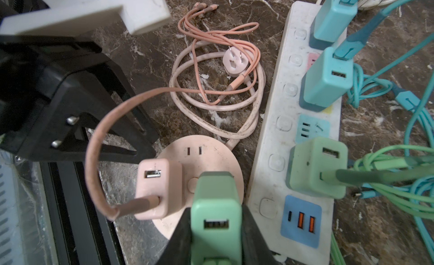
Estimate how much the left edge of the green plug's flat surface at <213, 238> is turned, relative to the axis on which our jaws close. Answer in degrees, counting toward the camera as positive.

1

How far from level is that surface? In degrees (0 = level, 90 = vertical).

17 degrees

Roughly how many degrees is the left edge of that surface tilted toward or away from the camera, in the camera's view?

0 degrees

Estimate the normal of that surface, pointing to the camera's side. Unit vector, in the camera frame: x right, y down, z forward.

(0.02, -0.01, -1.00)

